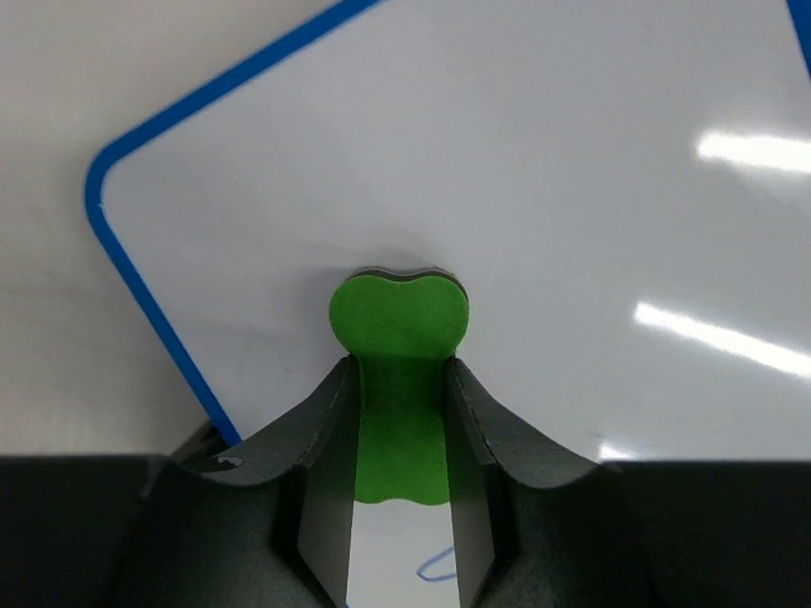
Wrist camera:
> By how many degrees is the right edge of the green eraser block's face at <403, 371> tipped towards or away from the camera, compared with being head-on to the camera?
towards the camera by 3°
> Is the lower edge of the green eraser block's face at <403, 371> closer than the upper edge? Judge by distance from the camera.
no
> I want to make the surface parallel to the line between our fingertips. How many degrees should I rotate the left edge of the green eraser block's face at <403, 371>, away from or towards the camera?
turn it towards the camera by 2°
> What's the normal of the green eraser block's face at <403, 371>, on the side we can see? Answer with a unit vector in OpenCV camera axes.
[-0.05, 0.28, -0.96]
